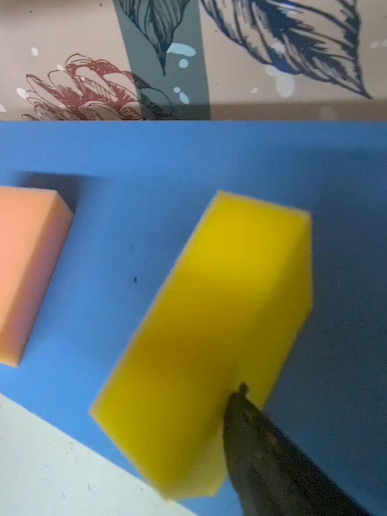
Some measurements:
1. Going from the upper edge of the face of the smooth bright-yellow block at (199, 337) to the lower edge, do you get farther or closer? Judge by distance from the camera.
closer
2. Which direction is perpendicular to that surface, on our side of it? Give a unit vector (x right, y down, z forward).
(-0.05, -0.44, -0.90)
